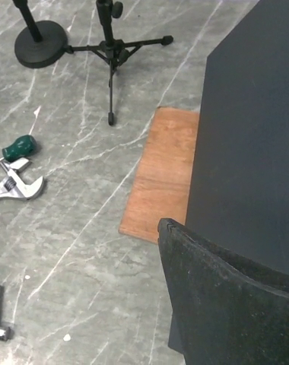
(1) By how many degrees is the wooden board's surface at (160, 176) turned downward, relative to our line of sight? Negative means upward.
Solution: -21
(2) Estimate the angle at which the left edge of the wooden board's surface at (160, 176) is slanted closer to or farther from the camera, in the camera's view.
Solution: Farther by 1 degree.
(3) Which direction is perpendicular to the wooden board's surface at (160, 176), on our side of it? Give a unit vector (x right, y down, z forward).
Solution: (-0.07, -0.34, -0.94)
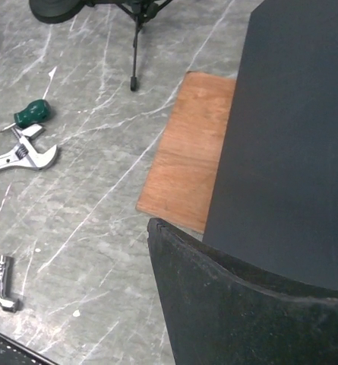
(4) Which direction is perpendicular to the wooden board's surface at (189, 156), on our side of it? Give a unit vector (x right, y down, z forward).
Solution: (-0.01, -0.23, -0.97)
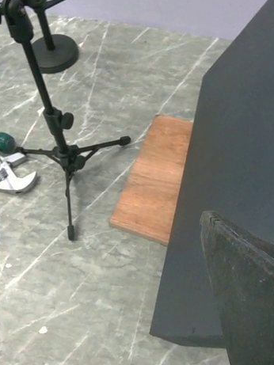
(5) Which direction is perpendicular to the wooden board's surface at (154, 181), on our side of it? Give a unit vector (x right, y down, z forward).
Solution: (-0.04, -0.51, -0.86)
